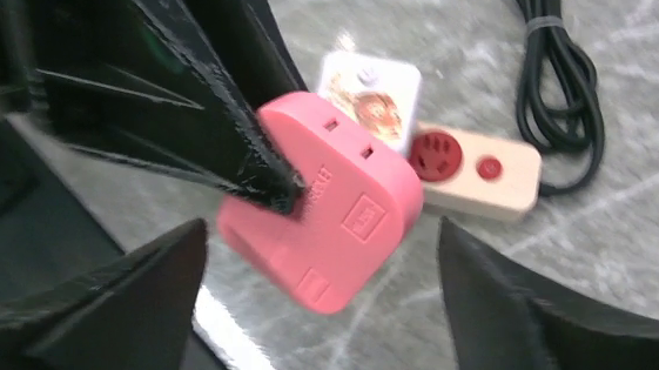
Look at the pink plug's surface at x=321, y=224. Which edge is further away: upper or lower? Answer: lower
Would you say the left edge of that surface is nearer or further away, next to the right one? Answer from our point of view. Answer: further away
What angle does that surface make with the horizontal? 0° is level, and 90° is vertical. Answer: 51°
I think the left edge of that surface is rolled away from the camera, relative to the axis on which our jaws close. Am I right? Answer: yes
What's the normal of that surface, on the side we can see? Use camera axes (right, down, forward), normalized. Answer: (-0.48, 0.42, -0.77)
